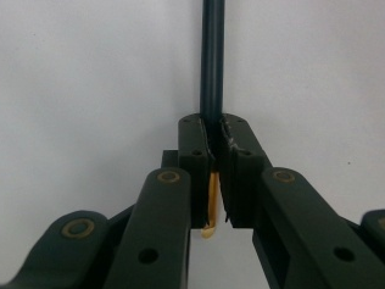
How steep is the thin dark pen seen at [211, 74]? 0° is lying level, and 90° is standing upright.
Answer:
2 deg
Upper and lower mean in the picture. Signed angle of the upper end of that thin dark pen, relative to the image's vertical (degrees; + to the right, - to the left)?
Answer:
1
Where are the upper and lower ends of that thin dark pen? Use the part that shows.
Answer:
[213, 0] and [210, 139]
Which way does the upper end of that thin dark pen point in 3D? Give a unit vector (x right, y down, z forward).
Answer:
x=0.00, y=-0.96, z=-0.29
